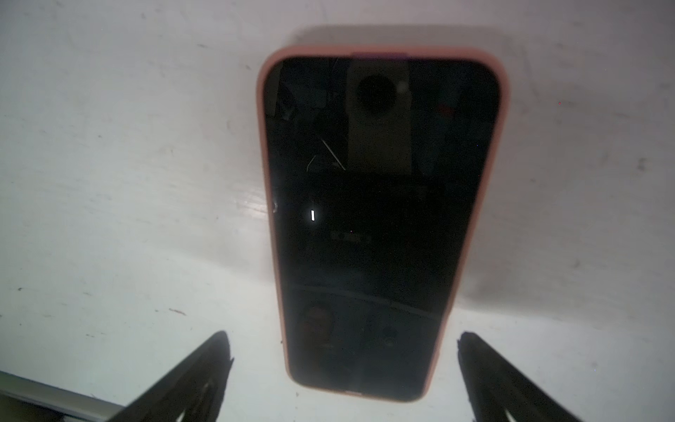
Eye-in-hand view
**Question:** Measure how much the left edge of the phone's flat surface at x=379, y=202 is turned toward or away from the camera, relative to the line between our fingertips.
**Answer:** 6° away.

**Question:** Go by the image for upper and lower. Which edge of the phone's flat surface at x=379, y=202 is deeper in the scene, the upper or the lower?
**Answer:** Lower.

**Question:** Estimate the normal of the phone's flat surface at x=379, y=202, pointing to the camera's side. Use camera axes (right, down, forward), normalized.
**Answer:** (-0.11, 0.41, -0.91)

